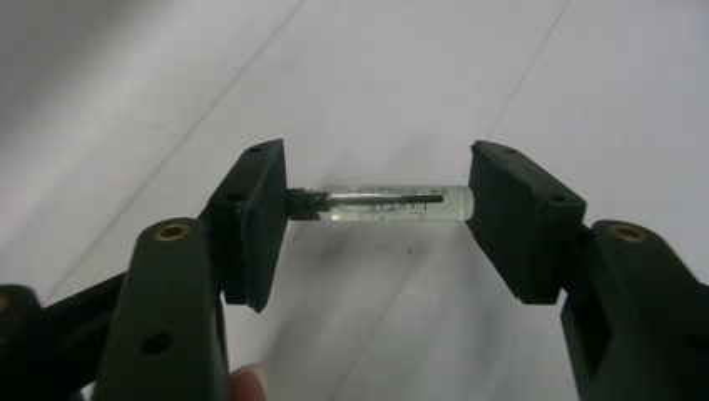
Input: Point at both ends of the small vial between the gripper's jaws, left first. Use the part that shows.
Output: column 320, row 203 and column 474, row 204
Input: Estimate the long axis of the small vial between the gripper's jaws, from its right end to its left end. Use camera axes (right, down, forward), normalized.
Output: (-1.00, -0.01, -0.02)
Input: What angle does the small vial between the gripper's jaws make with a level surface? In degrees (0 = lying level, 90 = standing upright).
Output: 1°
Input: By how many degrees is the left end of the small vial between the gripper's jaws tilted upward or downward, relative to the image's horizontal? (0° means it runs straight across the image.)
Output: 0°
